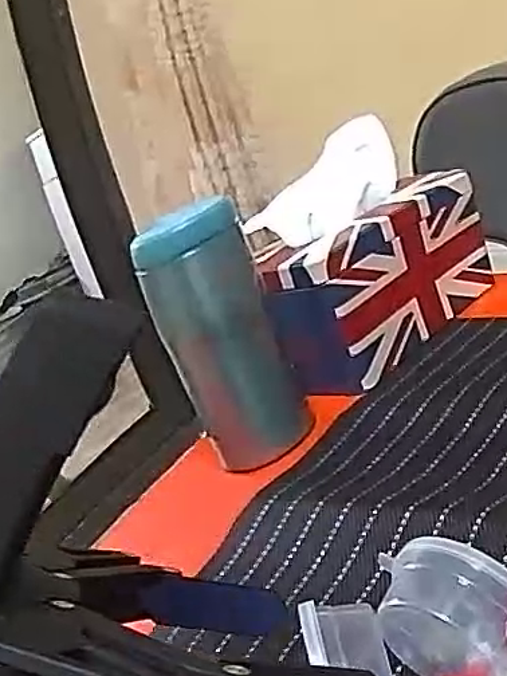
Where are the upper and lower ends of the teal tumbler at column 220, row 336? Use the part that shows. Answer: column 174, row 211 and column 273, row 459
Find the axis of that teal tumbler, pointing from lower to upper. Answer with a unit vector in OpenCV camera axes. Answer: x=-0.39, y=-0.87, z=-0.29
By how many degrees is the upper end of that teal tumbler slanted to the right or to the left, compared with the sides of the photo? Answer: 22 degrees to the left
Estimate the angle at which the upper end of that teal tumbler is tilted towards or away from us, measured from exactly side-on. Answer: 16 degrees towards us
